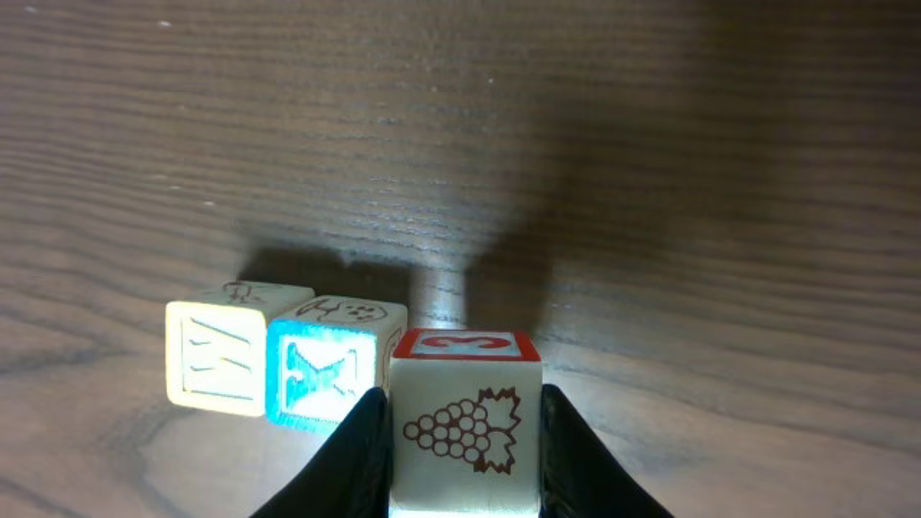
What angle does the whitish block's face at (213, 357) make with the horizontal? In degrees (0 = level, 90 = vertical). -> 1°.
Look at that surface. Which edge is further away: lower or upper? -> Lower.
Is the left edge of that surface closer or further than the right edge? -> Further.
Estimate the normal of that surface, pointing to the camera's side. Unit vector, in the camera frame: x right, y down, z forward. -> x=-0.15, y=0.12, z=-0.98
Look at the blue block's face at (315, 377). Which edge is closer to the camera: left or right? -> Right.
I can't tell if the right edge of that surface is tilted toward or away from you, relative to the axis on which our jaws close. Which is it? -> Toward.
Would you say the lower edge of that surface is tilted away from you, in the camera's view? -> Yes.
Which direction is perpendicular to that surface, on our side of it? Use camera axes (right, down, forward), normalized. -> x=-0.14, y=0.12, z=-0.98
